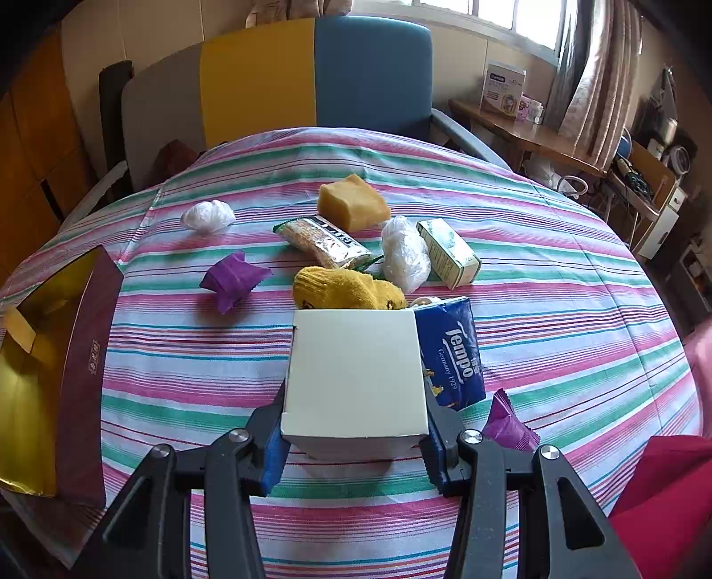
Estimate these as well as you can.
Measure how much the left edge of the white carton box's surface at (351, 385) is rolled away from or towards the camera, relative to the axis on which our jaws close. 0 deg
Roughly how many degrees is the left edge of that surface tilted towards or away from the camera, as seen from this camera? 0 deg
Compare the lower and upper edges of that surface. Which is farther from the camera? the upper edge
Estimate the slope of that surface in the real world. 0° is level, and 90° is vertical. 1 deg
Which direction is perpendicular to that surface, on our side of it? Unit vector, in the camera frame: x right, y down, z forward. (0.01, -0.66, -0.75)
